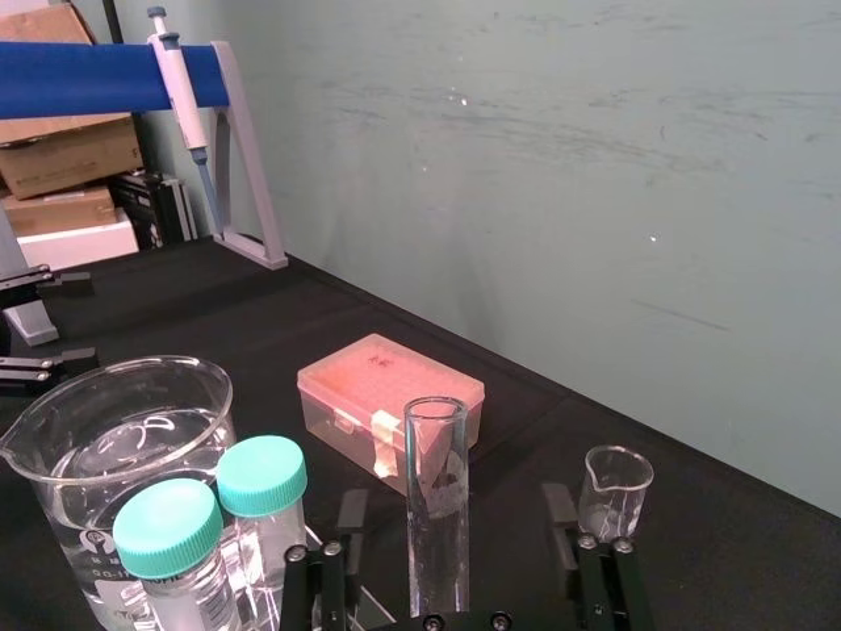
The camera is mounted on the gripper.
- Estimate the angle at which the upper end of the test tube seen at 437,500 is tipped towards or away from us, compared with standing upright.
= 13 degrees away from us.
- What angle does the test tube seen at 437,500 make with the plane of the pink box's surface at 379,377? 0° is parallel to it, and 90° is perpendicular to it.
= 77 degrees.
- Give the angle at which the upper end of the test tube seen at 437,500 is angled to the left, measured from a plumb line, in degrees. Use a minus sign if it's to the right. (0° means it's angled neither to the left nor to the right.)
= 2
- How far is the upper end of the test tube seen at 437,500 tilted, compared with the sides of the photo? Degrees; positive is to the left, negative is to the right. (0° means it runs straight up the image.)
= 1
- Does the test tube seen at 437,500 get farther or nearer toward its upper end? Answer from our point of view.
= Nearer.
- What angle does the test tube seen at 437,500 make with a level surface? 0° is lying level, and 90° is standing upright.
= 77 degrees.
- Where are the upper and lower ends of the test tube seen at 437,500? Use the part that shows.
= 436,396 and 439,616
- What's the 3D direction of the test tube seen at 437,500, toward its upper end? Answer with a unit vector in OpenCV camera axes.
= x=-0.02, y=-0.97, z=-0.25
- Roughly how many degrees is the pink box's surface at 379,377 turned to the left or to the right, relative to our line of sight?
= 3 degrees to the left.
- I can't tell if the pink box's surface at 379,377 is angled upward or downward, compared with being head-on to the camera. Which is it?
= Upward.
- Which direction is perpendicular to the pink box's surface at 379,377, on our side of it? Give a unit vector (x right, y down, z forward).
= x=0.01, y=-0.88, z=-0.47
